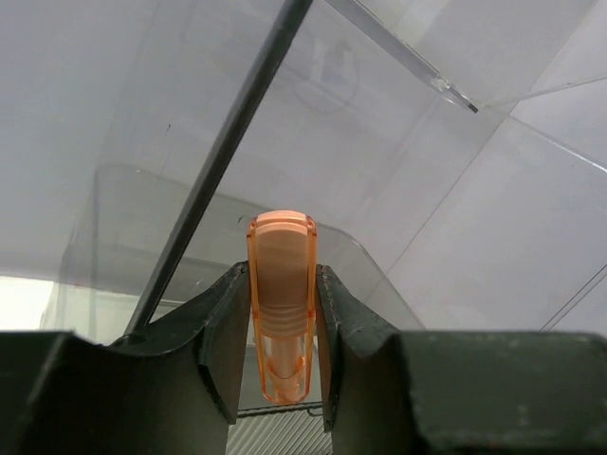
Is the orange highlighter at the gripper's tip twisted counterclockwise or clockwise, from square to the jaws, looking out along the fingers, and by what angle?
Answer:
0°.
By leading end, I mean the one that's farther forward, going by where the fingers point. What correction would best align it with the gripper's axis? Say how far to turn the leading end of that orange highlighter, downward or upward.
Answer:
Turn it downward by 57°.
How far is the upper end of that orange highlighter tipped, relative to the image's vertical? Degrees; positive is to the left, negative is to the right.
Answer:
1
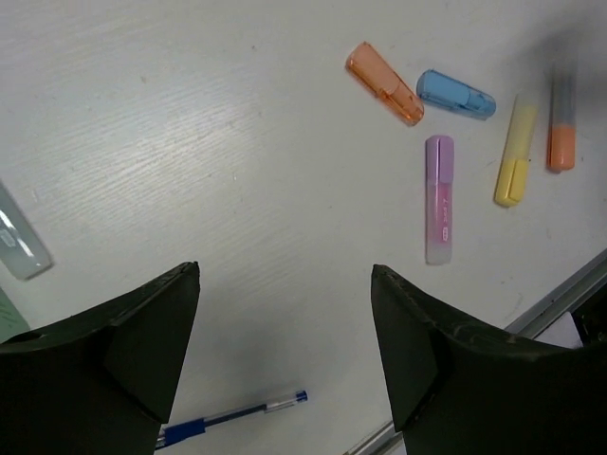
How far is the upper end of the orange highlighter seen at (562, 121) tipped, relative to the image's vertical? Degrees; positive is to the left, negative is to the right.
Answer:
-2
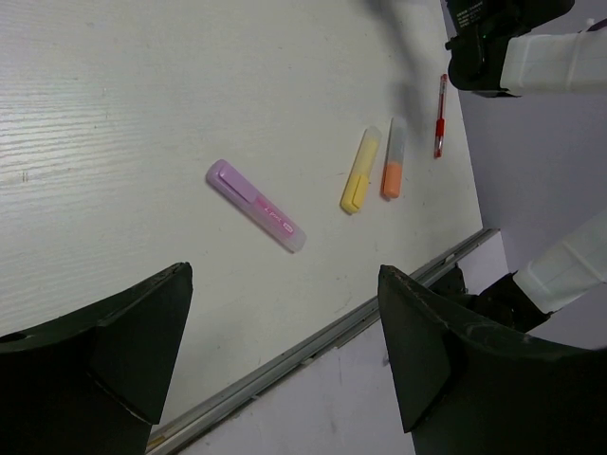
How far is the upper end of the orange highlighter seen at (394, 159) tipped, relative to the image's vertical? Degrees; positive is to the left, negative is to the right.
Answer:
-6
